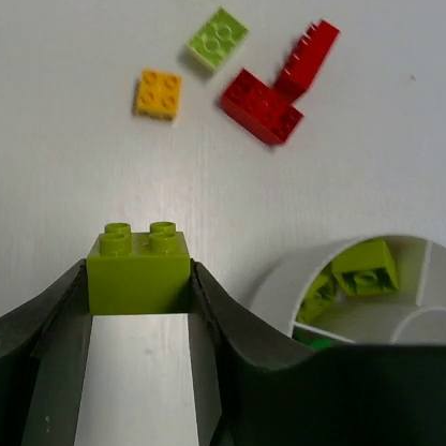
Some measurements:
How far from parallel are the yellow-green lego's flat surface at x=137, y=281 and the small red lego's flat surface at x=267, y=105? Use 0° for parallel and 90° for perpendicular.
21 degrees.
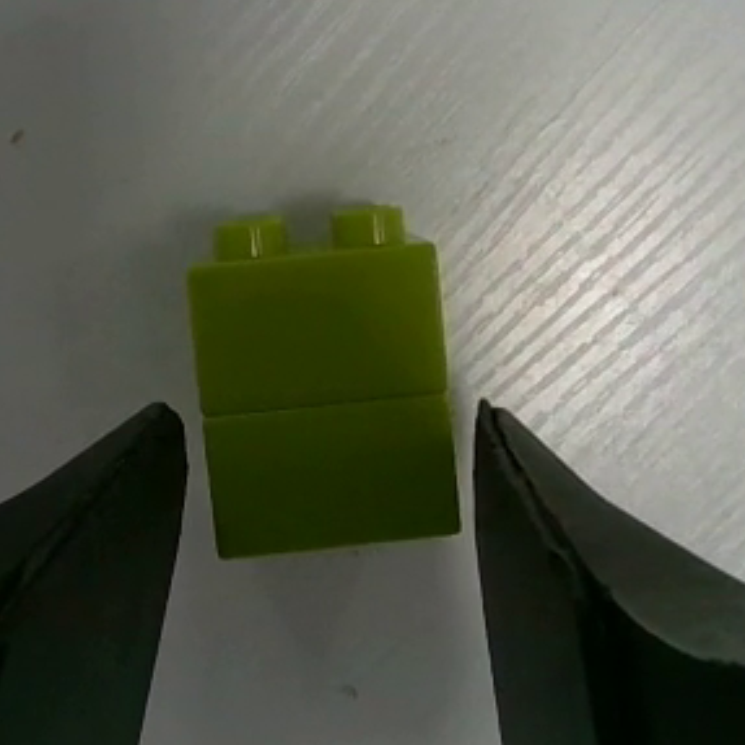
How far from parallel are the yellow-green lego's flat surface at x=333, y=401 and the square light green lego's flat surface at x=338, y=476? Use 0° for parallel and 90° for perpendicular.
1 degree.
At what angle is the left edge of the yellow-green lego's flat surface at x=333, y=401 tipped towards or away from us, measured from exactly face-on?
Towards by 1 degree.
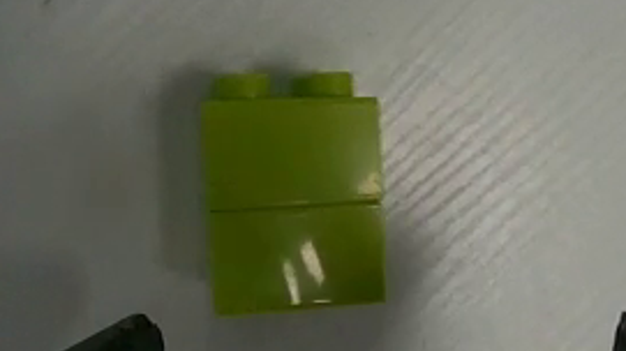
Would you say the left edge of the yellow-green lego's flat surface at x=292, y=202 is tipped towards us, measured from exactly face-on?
Yes.
